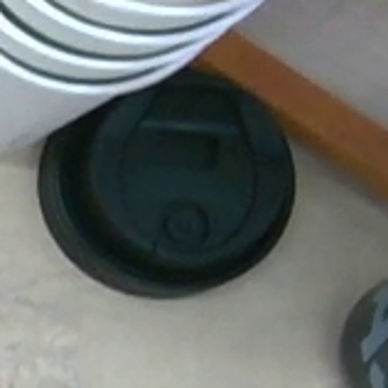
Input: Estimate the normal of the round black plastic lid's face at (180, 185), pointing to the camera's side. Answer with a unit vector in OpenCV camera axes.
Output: x=0.44, y=-0.19, z=-0.88
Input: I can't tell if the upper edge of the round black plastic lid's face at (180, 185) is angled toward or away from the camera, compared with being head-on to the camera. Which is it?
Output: Away
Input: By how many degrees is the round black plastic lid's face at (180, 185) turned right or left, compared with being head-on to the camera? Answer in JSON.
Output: {"direction": "right", "degrees": 26}
